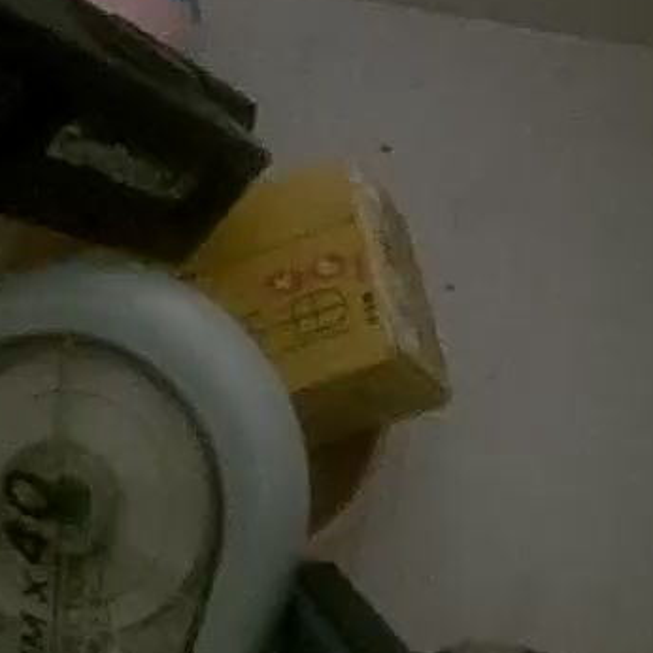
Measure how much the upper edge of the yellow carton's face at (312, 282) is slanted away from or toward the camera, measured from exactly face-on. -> Away by 21°.
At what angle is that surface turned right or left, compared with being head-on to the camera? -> Left by 16°.
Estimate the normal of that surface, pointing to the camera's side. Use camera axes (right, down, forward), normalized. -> (-0.24, -0.32, -0.91)
